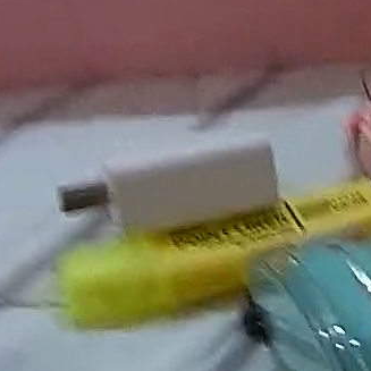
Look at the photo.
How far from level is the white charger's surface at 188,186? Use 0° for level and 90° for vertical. 60 deg
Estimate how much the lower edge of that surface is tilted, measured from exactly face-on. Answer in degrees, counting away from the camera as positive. 12
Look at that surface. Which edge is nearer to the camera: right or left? Left
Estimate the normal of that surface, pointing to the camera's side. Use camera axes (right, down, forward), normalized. [0.19, 0.20, -0.96]
